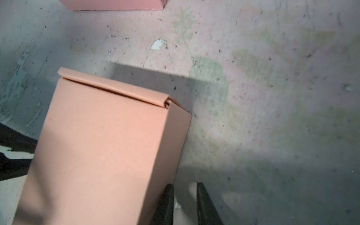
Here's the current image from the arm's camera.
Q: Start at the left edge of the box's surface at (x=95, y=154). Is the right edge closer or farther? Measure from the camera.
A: closer
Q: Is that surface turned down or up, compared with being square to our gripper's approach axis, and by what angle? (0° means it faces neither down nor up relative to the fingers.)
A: up by 36°
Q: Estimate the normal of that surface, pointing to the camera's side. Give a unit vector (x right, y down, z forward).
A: [-0.30, -0.19, -0.94]
